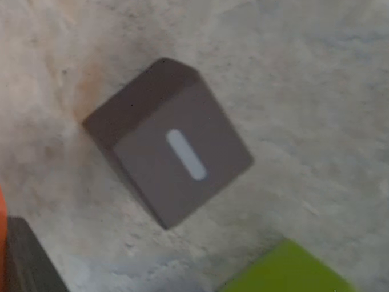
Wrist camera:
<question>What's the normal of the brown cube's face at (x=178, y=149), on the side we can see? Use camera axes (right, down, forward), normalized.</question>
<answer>x=0.57, y=0.38, z=-0.73</answer>
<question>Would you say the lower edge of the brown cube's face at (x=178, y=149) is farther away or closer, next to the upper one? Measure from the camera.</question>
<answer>Farther away.</answer>
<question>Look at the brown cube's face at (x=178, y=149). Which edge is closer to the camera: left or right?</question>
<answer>Left.</answer>
